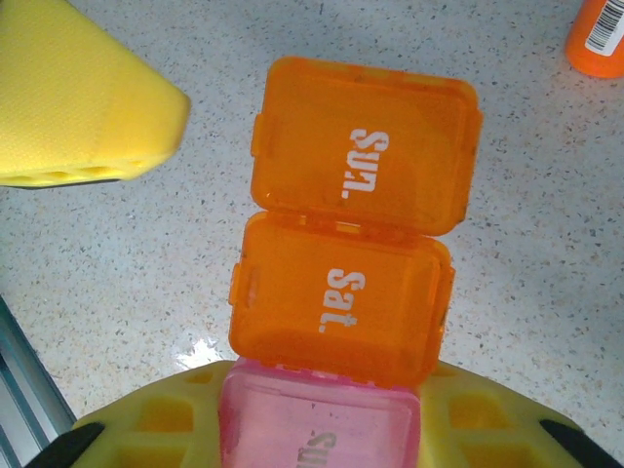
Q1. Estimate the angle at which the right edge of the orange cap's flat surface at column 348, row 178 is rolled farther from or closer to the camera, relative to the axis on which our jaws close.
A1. closer by 4°

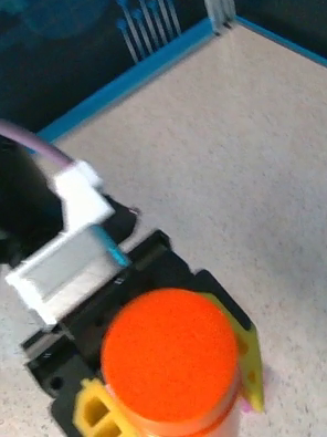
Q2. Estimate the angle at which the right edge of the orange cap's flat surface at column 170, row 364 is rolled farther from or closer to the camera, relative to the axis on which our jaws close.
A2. closer by 4°

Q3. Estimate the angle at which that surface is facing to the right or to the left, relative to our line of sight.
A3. left by 4°

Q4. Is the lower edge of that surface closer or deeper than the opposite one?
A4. closer

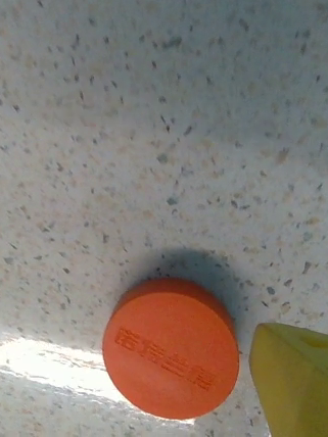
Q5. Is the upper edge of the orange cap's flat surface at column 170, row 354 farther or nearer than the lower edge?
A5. nearer

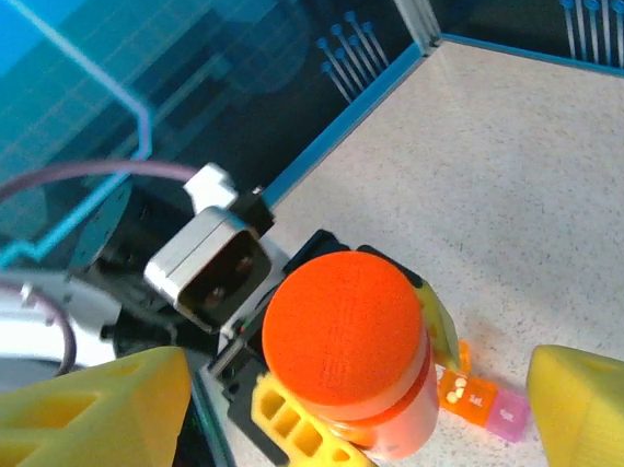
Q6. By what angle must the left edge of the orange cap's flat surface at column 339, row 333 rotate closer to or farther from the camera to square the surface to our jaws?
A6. turn it closer to the camera by 10°

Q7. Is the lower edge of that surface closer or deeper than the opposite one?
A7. closer

